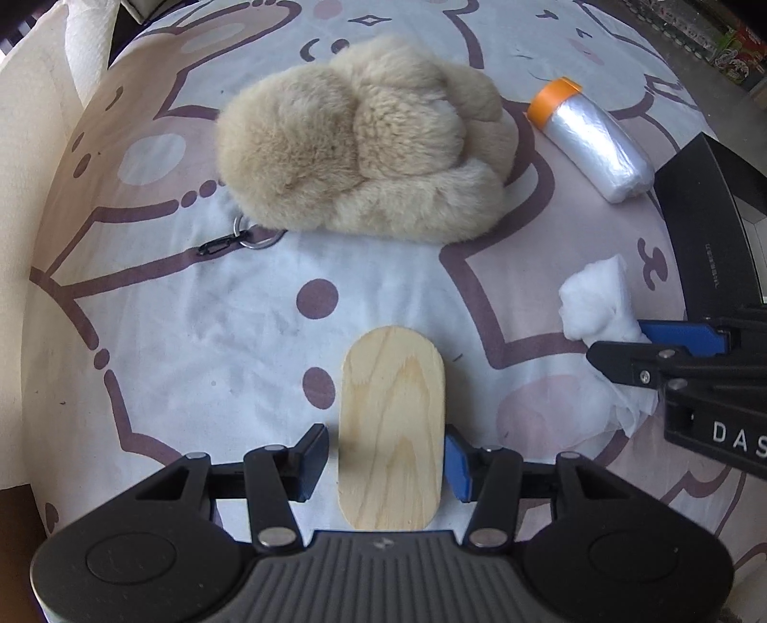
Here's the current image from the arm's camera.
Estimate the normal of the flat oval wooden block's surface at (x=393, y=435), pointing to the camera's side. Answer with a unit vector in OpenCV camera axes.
[-0.04, -0.24, -0.97]

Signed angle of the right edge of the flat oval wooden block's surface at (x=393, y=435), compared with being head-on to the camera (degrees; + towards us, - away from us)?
1

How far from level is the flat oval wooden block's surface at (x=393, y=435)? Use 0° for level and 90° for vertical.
3°

